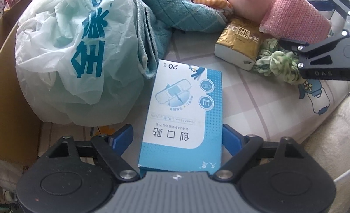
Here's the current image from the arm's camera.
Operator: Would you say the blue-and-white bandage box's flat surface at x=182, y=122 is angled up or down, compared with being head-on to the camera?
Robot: up
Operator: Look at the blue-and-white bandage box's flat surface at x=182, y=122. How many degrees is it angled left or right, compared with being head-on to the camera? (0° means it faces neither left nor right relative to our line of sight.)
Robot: right by 7 deg
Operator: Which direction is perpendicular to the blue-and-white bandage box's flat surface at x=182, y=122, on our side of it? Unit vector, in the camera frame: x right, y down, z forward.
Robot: [0.08, -0.43, -0.90]
